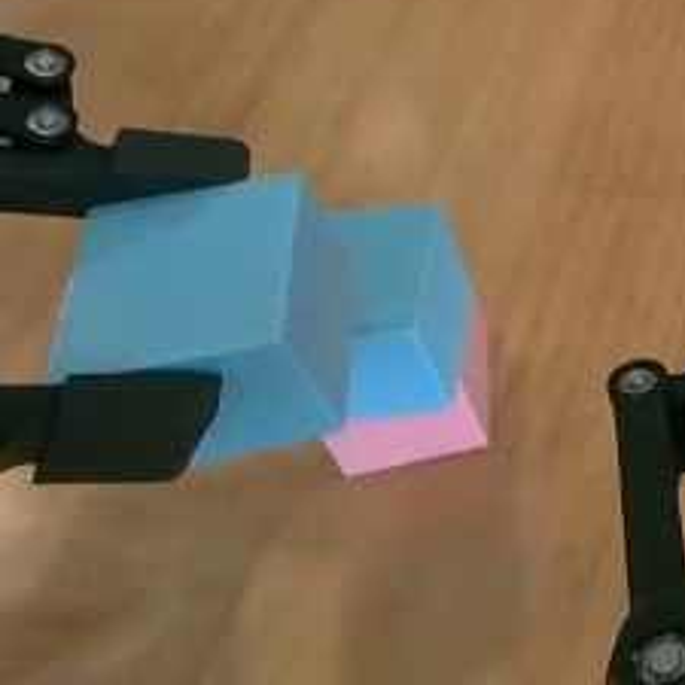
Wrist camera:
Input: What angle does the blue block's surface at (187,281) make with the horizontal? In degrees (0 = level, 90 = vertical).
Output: 5 degrees
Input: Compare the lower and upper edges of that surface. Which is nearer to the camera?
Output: lower
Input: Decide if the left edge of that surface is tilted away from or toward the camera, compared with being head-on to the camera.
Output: away
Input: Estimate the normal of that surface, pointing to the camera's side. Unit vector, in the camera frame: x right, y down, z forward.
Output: x=-0.27, y=-0.48, z=-0.83
